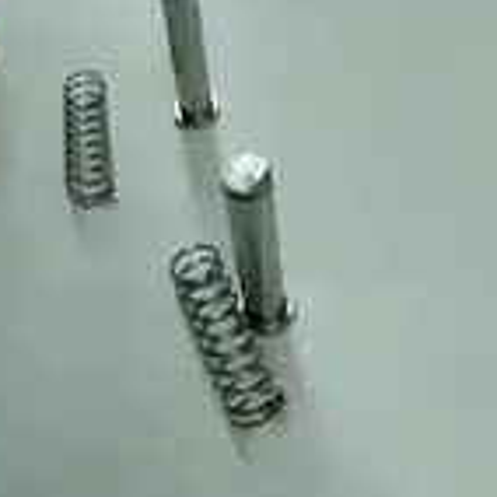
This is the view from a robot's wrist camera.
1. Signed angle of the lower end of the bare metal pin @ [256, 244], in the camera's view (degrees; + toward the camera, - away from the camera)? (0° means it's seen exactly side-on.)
-54
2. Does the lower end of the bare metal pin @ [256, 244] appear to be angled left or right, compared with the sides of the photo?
Right.
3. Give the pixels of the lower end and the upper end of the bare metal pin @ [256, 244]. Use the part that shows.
[270, 334] and [243, 155]
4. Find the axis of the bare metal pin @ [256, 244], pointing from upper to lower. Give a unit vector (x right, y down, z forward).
[0.10, 0.59, 0.80]
